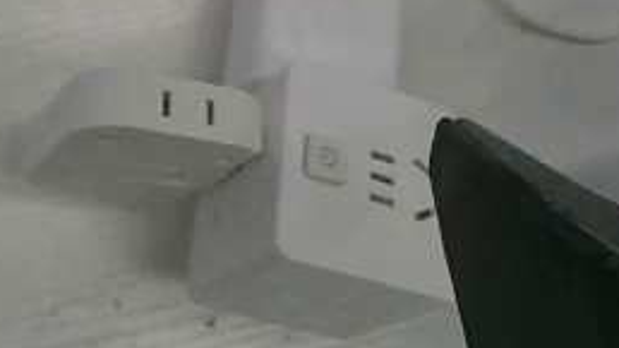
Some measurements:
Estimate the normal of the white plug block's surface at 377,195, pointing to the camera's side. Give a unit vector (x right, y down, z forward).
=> (0.51, -0.30, -0.81)
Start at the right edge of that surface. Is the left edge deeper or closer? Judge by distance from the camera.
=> closer
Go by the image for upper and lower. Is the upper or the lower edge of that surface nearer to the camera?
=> lower
